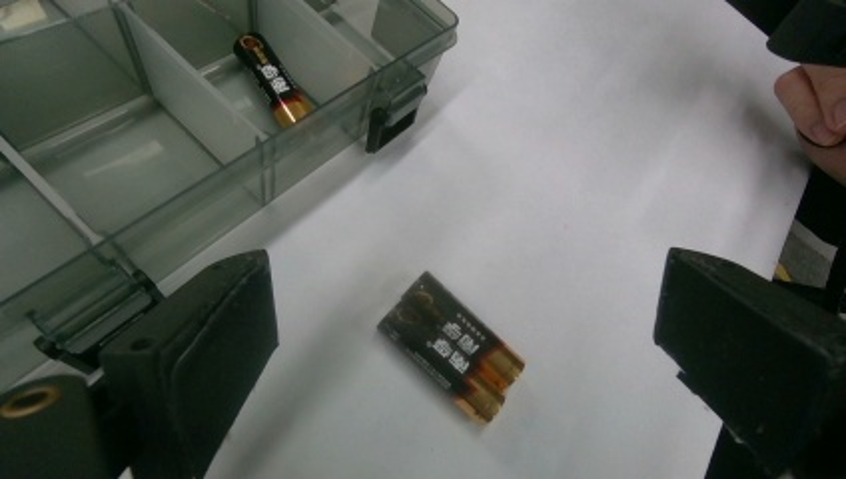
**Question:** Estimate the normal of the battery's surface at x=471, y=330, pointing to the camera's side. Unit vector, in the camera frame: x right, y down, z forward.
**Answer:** x=0.26, y=-0.35, z=-0.90

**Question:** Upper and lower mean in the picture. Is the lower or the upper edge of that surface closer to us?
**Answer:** The lower edge

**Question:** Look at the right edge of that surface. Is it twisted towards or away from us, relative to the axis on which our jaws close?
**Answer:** Away from us

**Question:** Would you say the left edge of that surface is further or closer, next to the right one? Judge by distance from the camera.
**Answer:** Closer

